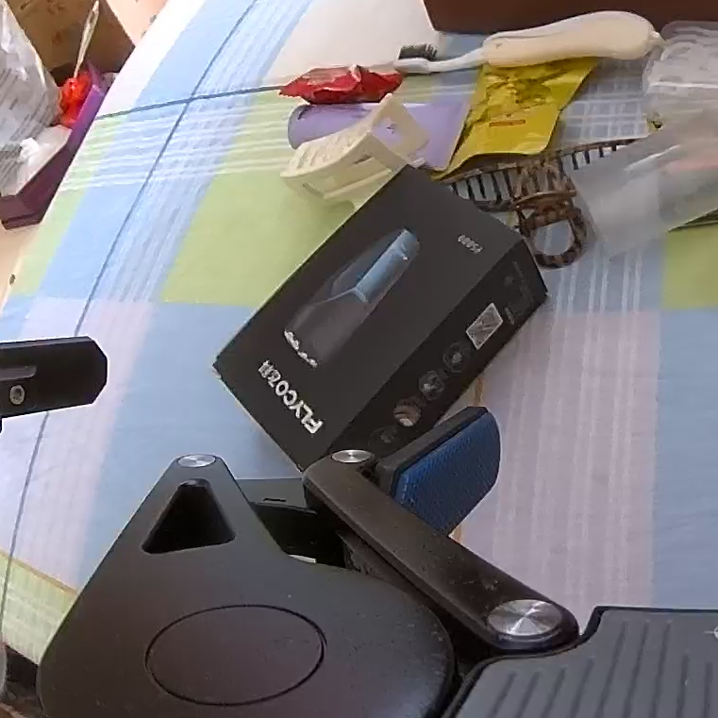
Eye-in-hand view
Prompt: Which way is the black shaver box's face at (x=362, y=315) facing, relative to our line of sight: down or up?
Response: Up

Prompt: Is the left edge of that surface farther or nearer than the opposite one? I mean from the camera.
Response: Farther

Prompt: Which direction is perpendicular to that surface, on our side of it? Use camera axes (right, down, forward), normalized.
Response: x=-0.44, y=-0.47, z=-0.77

